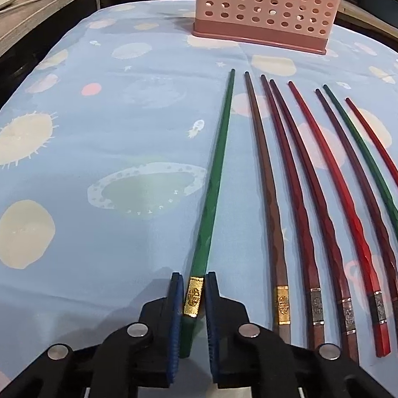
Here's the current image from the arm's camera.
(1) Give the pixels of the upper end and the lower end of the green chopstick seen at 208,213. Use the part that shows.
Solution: 232,69 and 181,357
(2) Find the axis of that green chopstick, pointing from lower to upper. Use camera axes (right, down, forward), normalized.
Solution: x=0.17, y=-0.83, z=0.54
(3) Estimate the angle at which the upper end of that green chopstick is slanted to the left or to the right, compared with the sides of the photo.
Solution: 10° right.
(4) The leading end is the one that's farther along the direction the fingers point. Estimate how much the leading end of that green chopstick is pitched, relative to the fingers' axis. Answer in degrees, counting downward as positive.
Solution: -45
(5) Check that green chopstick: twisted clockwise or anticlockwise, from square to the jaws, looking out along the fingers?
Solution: Clockwise.
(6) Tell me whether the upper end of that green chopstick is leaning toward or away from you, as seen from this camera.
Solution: Away.
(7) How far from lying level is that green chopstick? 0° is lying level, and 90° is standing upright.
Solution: 0°.
